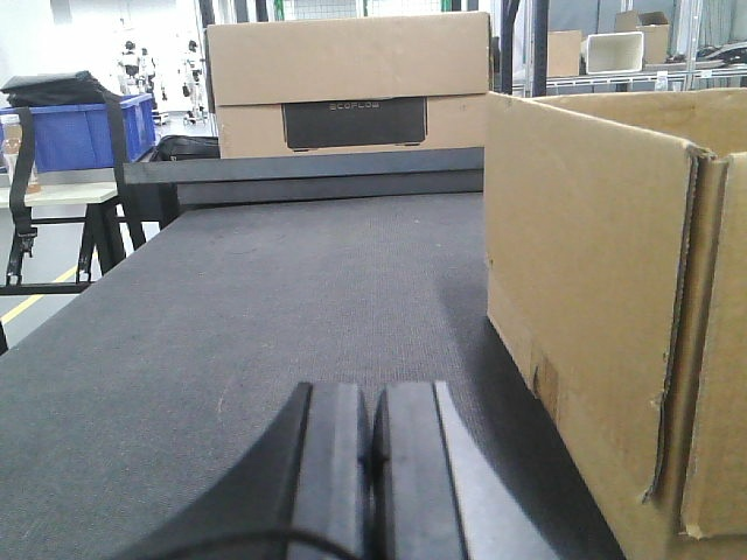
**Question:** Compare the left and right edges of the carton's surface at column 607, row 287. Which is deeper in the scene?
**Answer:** The left edge

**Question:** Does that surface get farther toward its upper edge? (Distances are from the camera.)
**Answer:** No

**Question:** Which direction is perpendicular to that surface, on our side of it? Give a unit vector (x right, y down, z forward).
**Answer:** [-1.00, 0.10, -0.02]

